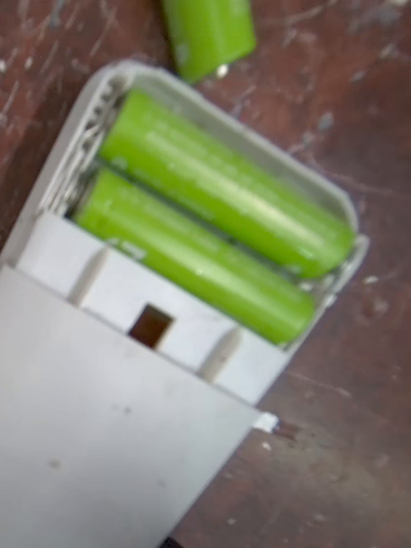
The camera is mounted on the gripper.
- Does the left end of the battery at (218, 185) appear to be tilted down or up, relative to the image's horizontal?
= Up
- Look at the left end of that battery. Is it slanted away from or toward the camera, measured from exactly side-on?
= Toward
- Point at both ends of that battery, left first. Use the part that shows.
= (112, 120) and (342, 261)
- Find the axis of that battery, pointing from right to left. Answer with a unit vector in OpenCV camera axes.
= (-0.74, -0.48, -0.47)
